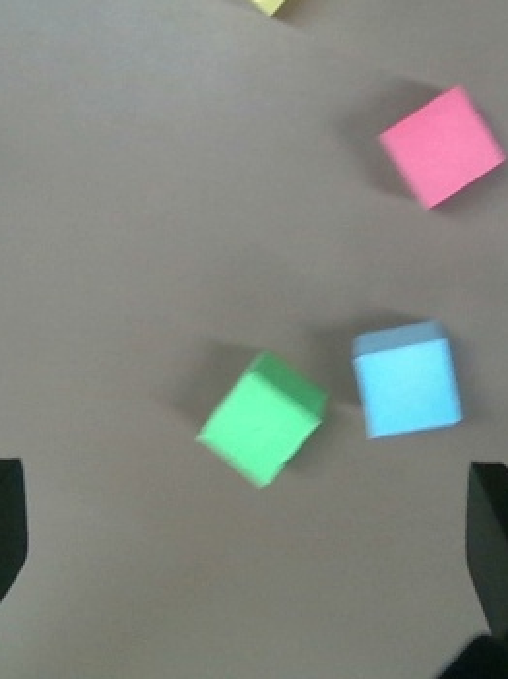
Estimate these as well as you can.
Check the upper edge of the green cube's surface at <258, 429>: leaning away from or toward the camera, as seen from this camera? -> Toward.
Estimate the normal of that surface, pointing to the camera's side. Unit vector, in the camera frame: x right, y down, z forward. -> [-0.16, 0.23, -0.96]
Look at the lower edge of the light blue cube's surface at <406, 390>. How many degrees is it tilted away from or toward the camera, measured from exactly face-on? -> Away by 17 deg.
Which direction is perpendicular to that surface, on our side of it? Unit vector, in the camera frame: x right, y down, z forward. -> [-0.14, 0.24, -0.96]
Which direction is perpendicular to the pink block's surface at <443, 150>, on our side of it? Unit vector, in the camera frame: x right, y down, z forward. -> [-0.13, 0.26, -0.96]
